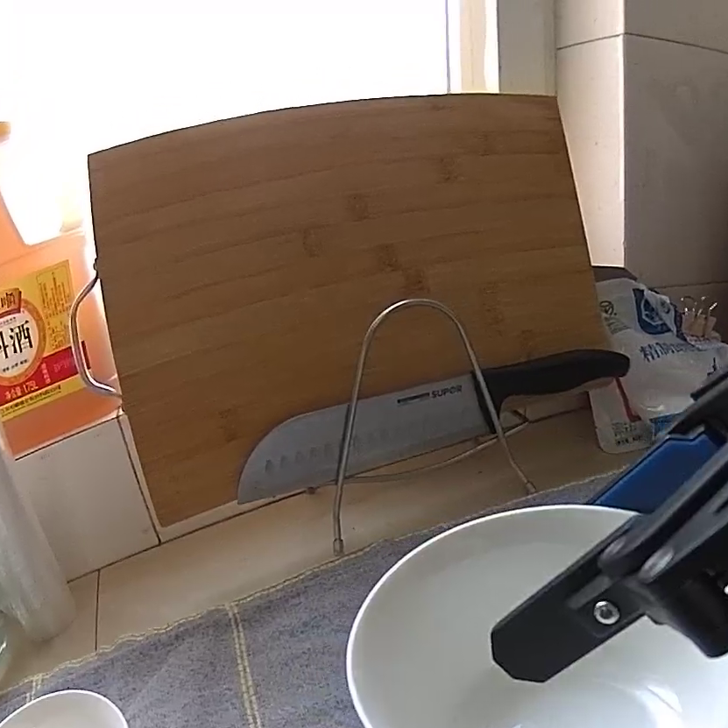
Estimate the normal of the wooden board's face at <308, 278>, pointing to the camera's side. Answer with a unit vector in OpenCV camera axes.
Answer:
(0.28, -0.09, -0.95)
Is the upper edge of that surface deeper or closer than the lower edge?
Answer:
Deeper
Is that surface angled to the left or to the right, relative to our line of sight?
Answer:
Right
